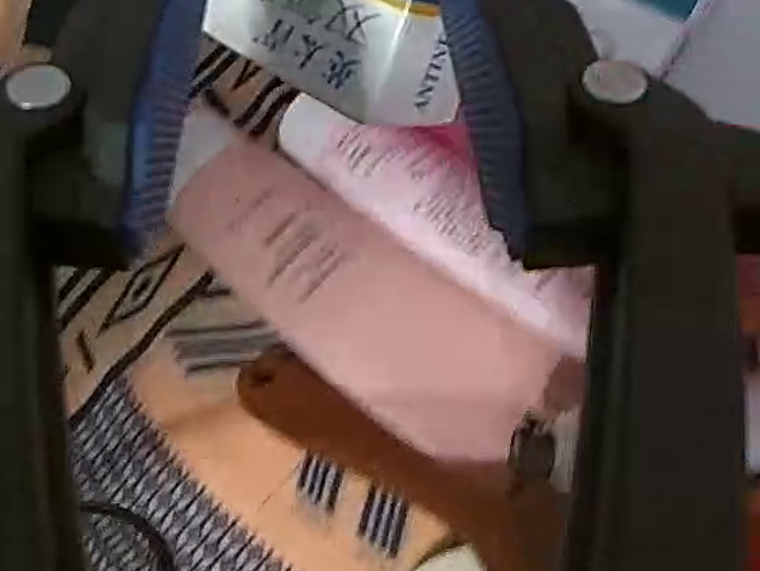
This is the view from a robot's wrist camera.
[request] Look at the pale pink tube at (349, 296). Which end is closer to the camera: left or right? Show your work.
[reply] Ends: right (547, 437); left (166, 134)
Axis, left to right (right, down, forward): [0.73, 0.62, -0.27]
Result: Right
